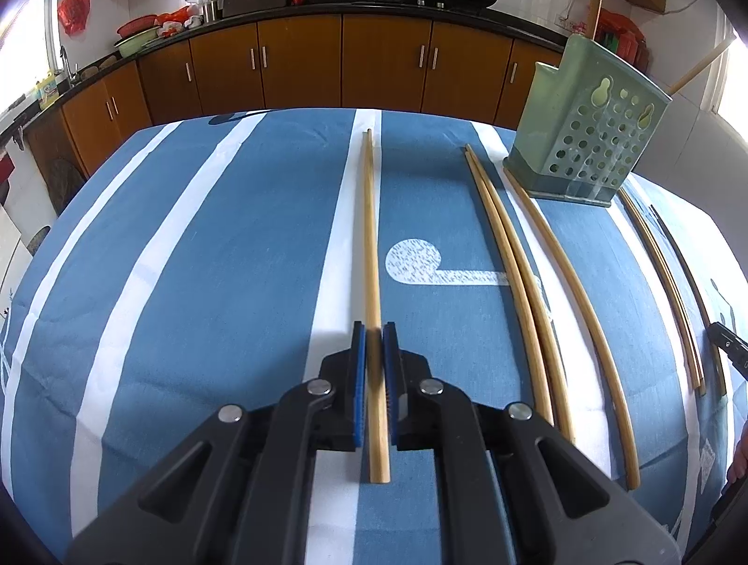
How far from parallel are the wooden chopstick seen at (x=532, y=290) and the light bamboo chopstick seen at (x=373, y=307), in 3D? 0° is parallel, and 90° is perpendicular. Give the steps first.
Ends: upper (x=468, y=144); lower (x=567, y=445)
Axis, lower to upper (right, down, forward): [-0.01, -0.83, 0.56]
Other ends: upper (x=366, y=129); lower (x=380, y=483)
Other axis, lower to upper: [-0.04, -0.81, 0.58]
Result: 2°
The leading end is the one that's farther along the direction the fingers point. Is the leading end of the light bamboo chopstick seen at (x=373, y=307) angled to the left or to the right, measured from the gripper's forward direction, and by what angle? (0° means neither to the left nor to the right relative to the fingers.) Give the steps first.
Ends: upper (x=366, y=129); lower (x=380, y=483)
Axis, lower to upper (right, down, forward): [-0.04, -0.81, 0.58]
Fingers: [-0.01, -0.33, 0.94]
Result: 2° left
